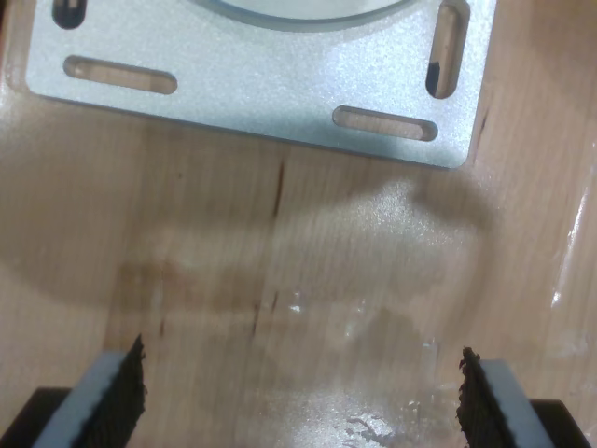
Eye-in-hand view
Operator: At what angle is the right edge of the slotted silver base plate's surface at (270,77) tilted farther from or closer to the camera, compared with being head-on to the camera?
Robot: 1 degree farther
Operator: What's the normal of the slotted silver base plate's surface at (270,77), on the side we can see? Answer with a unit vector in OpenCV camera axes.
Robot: x=0.06, y=0.13, z=-0.99
